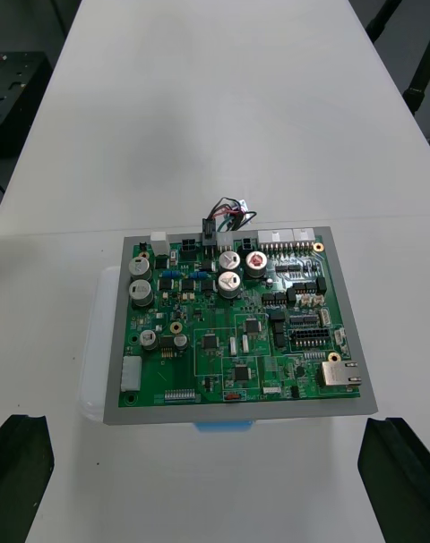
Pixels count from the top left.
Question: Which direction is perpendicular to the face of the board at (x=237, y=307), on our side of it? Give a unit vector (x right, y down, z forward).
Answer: [-0.04, -0.49, -0.87]

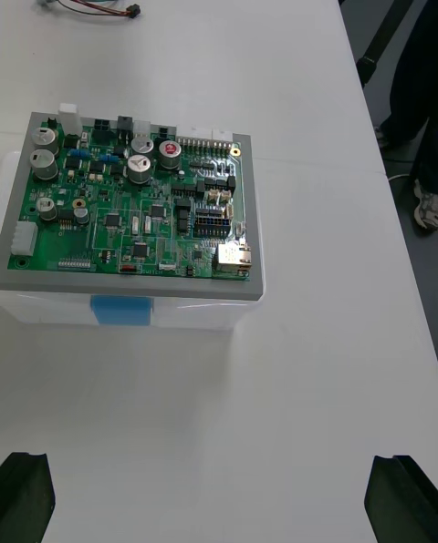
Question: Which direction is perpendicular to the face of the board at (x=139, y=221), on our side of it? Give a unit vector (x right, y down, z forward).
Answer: [0.16, -0.44, -0.89]

